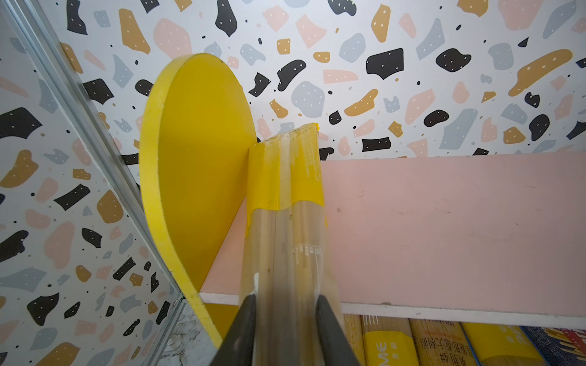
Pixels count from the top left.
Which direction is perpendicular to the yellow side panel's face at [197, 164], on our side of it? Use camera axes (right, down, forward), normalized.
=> x=0.99, y=-0.02, z=-0.15
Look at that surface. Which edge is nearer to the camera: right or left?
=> Left
